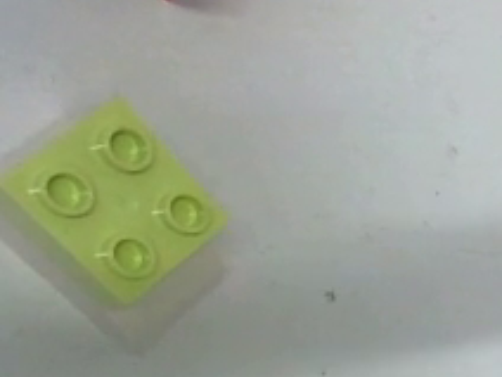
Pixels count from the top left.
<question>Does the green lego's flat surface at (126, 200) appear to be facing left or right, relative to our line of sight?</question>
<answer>Right</answer>
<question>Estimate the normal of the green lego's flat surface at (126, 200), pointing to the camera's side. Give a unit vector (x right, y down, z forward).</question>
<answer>(0.35, -0.10, -0.93)</answer>
